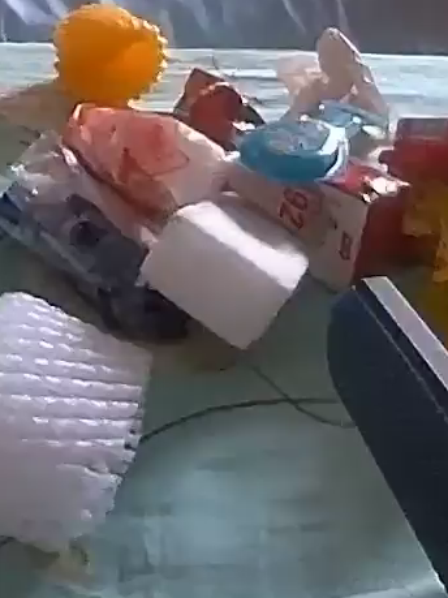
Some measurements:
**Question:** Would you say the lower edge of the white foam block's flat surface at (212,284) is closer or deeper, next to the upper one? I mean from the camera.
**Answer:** Deeper.

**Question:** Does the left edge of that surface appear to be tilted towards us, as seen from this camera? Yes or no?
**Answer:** No.

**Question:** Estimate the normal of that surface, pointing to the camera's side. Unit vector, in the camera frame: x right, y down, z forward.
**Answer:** (-0.24, 0.22, -0.95)

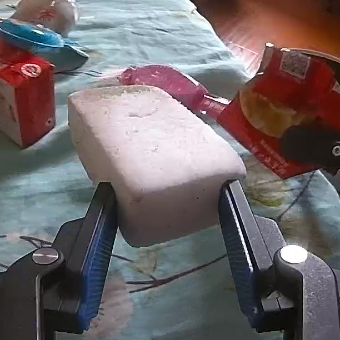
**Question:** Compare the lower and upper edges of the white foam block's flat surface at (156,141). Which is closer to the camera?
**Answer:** The lower edge.

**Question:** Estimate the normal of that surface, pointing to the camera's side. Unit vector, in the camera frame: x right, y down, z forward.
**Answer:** (0.05, -0.77, -0.64)

